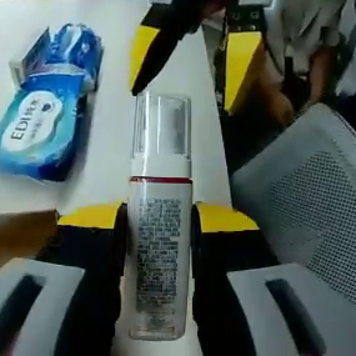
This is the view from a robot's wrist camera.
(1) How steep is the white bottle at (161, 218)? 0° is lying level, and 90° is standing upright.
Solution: 20 degrees
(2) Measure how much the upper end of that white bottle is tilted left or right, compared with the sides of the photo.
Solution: 1 degree right
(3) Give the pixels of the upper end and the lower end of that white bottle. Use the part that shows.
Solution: (163, 92) and (159, 340)
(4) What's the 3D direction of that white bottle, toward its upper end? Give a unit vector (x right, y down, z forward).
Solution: x=-0.01, y=-0.99, z=0.12
